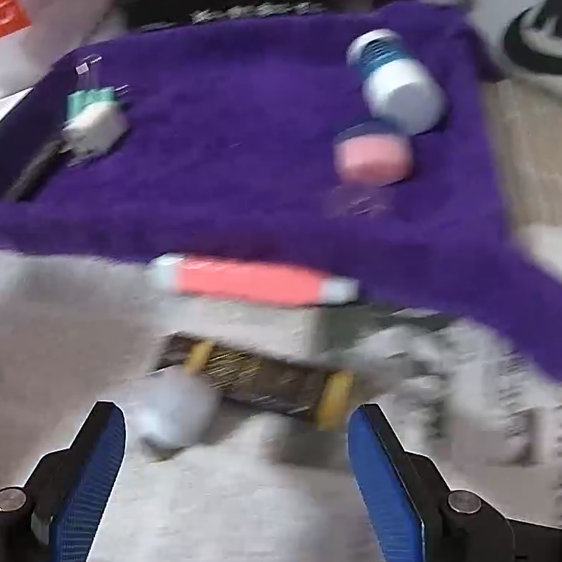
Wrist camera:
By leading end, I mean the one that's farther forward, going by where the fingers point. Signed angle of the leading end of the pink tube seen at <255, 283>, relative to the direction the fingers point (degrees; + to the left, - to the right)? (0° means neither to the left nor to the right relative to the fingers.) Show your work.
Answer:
Ends: left <152, 271>; right <357, 296>
Axis, right to left (right, down, forward): (-0.96, -0.11, 0.24)
Fingers: (-0.10, -0.22, 0.97)
Result: 70
